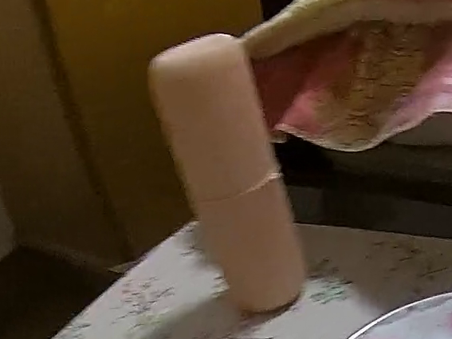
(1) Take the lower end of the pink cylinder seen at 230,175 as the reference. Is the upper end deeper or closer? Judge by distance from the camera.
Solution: Closer
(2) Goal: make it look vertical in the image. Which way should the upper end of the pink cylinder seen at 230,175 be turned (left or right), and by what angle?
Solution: Turn it right by 16 degrees
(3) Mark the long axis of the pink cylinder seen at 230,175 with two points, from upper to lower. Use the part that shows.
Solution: 193,40 and 273,312
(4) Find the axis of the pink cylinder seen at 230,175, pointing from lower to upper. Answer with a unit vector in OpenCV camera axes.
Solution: x=-0.29, y=-0.89, z=-0.35
